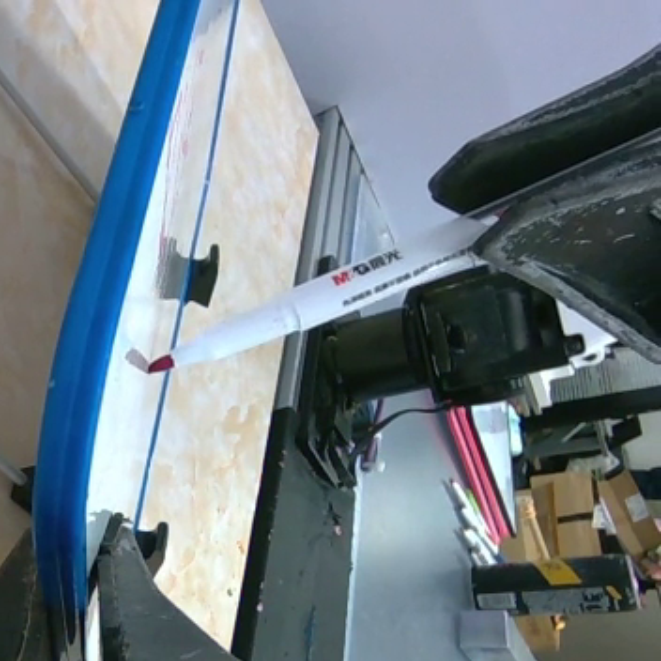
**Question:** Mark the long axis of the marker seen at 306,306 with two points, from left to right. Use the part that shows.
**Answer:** 149,372 and 489,230

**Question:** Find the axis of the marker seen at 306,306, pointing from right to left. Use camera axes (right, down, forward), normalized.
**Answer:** x=-0.93, y=0.37, z=-0.05

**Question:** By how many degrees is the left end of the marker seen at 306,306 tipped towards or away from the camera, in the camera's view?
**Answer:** 2 degrees towards

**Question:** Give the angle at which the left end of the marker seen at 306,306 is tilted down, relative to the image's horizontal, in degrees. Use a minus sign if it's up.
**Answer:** 23

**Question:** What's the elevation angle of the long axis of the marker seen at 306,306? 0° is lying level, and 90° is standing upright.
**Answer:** 69 degrees

